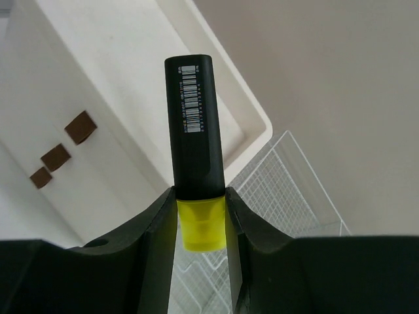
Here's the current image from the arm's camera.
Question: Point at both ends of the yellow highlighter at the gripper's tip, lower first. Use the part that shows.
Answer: <205, 251> and <188, 55>

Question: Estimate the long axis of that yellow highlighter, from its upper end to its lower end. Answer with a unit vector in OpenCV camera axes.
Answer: x=0.08, y=0.99, z=0.10

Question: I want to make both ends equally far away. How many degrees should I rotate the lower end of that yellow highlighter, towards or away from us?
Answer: turn it 5° towards us

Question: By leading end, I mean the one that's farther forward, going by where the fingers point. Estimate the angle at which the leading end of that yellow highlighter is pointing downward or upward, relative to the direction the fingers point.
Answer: 46° up

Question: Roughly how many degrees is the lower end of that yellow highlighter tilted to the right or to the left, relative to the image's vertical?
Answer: 5° right

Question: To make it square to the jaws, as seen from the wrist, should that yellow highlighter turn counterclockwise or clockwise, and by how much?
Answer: turn it 6° CW

